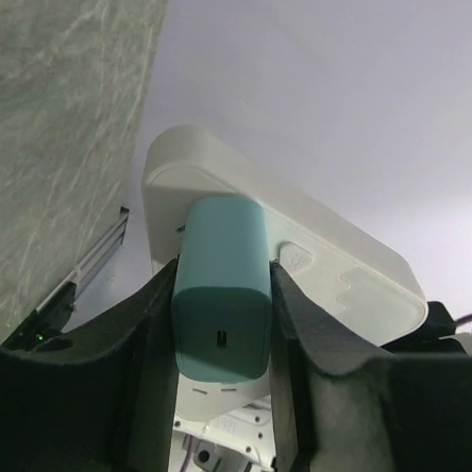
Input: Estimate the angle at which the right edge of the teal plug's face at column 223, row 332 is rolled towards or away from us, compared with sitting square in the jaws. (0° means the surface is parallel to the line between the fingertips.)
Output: 0 degrees
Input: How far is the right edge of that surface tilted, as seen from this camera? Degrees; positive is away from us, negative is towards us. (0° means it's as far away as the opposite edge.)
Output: -4
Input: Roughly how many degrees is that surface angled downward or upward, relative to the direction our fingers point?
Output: 19 degrees up
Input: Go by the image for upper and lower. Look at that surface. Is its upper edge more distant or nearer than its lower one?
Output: nearer
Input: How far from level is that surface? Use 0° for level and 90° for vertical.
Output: 81 degrees
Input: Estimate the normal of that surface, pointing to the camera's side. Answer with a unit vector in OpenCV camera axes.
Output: [-0.02, 0.55, -0.84]
